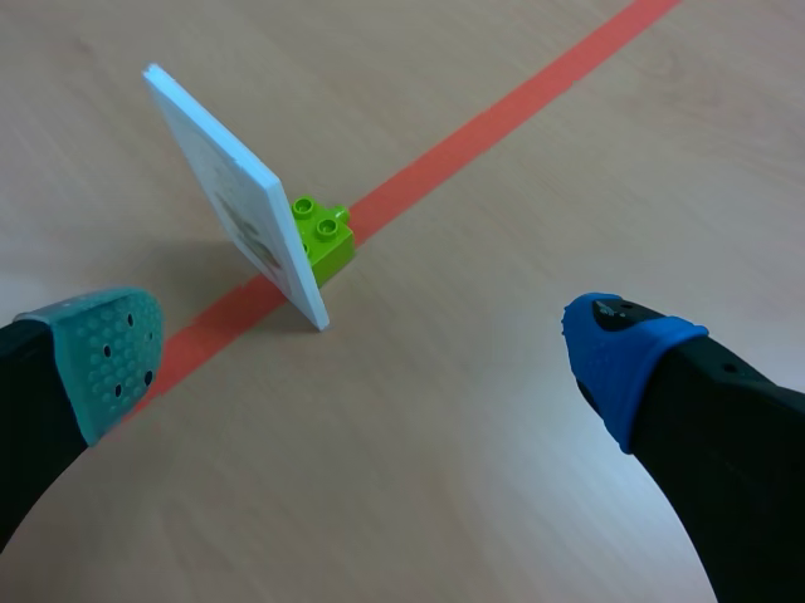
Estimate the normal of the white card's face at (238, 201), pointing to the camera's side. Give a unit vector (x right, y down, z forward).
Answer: [-0.71, 0.63, -0.32]
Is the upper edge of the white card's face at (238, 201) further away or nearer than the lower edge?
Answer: Nearer
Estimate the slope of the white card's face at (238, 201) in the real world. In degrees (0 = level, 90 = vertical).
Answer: 86°
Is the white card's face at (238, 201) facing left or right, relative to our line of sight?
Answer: Left
